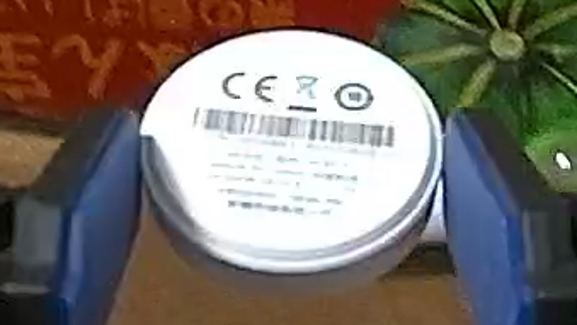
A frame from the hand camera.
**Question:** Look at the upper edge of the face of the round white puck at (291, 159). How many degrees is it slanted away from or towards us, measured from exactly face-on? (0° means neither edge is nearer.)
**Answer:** Away by 40°.

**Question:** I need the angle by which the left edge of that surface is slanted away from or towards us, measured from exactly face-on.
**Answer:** Towards by 4°.

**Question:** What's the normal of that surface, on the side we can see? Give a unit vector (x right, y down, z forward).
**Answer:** [0.06, -0.63, -0.77]

